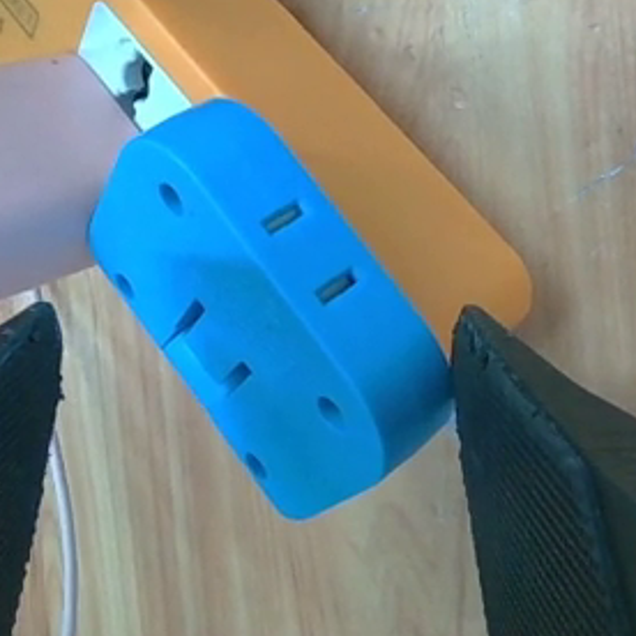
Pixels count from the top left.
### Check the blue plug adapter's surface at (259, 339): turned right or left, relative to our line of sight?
Left.

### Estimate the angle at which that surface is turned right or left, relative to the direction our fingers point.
43 degrees left.

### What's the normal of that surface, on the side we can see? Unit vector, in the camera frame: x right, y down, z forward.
x=-0.65, y=0.44, z=-0.62

